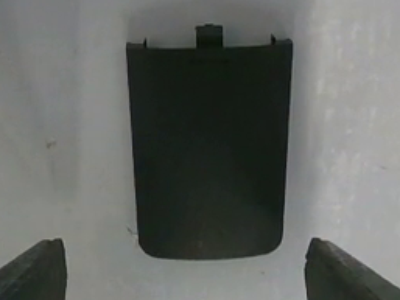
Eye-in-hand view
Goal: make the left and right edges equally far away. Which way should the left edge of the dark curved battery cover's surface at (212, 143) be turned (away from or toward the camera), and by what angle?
Turn it 3° away from the camera.
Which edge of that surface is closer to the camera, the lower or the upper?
Upper.
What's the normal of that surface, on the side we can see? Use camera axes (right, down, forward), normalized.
x=0.03, y=0.40, z=-0.92
